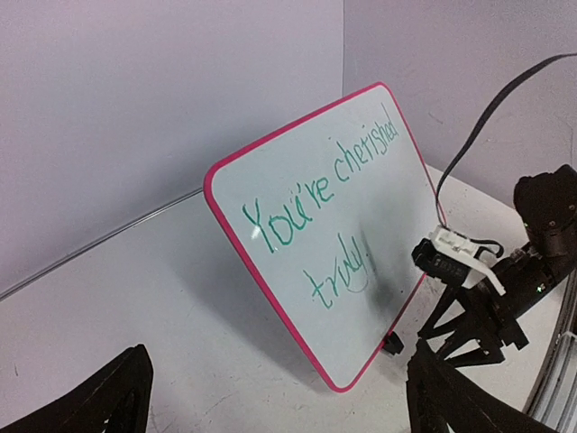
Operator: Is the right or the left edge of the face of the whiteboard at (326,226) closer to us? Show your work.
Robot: Normal (right, down, forward): [0.60, -0.11, -0.79]
Result: Left.
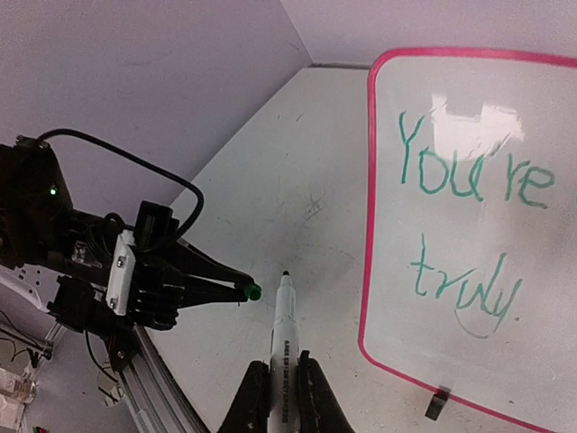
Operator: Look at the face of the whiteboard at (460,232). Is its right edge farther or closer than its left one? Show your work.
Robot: Normal (right, down, forward): [-0.67, 0.35, -0.65]
Result: Closer.
